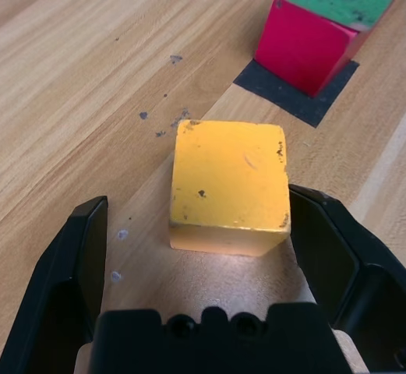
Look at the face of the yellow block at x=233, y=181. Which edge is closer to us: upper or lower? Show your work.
Normal (right, down, forward): (0.10, -0.38, -0.92)
Result: Lower.
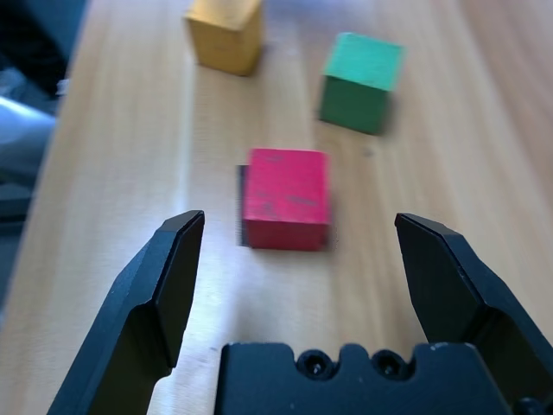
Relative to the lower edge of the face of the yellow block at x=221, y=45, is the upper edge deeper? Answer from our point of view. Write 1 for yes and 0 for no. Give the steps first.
Normal (right, down, forward): (-0.33, 0.86, -0.39)
Result: 0
